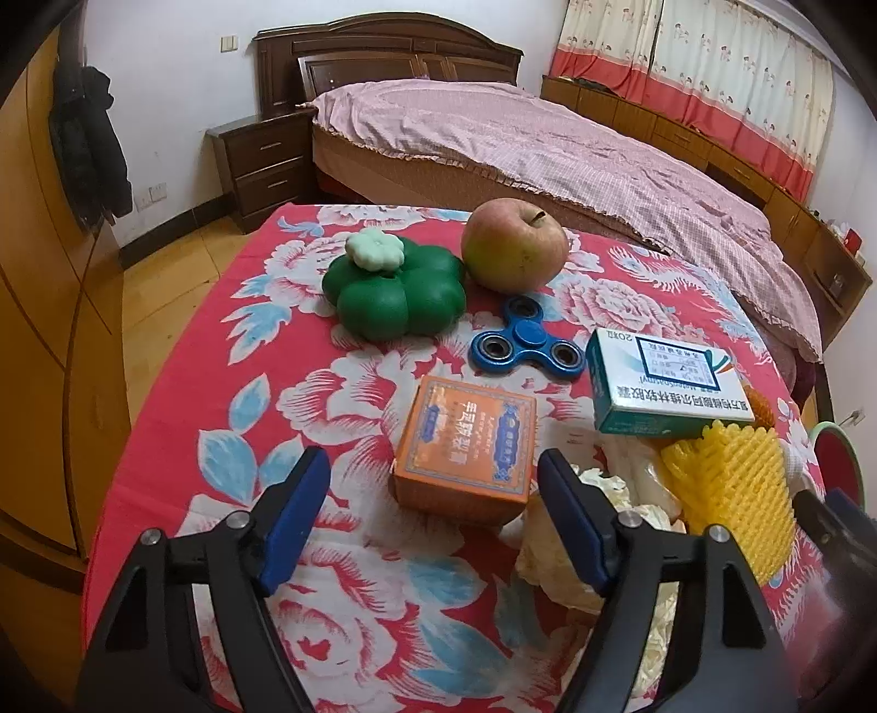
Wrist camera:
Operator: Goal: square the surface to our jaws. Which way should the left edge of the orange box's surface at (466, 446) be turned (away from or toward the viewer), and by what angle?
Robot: turn it 3° away from the viewer
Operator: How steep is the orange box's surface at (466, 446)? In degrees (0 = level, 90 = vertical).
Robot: 3°
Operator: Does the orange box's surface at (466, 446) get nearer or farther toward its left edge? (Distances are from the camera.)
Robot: nearer
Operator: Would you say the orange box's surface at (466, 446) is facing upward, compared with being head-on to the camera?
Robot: yes
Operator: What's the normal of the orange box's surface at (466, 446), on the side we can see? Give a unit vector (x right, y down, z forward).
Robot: (0.08, -0.60, -0.80)
